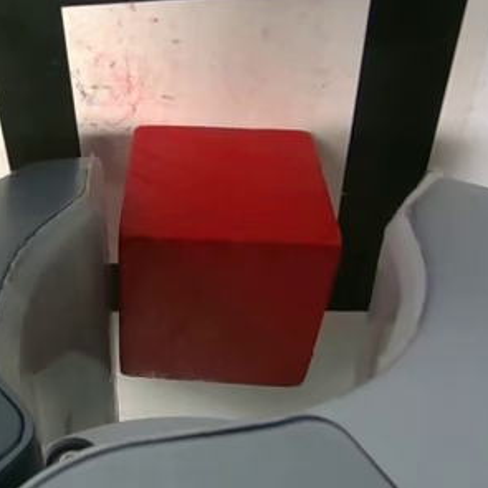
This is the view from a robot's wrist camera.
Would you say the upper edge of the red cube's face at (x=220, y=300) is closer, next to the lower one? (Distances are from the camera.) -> yes
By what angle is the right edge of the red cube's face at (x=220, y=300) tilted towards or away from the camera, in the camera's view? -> 1° away from the camera
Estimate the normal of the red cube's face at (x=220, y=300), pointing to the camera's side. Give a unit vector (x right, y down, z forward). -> x=0.05, y=0.56, z=-0.83
